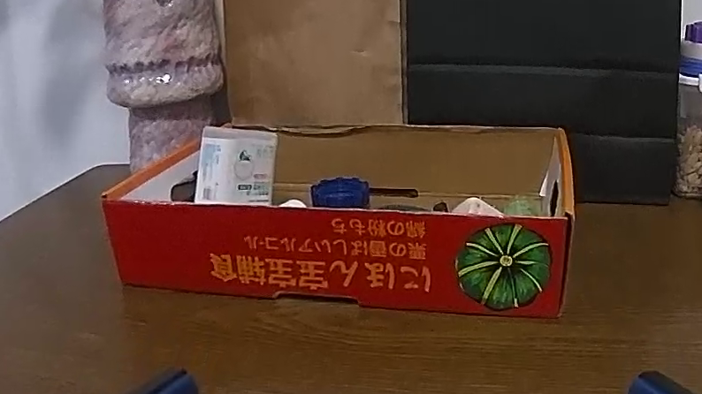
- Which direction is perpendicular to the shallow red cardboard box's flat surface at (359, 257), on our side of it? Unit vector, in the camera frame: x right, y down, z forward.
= x=-0.26, y=0.38, z=-0.89
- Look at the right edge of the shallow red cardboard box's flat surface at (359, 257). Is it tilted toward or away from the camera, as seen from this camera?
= toward the camera
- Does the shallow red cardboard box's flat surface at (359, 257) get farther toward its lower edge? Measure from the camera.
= yes
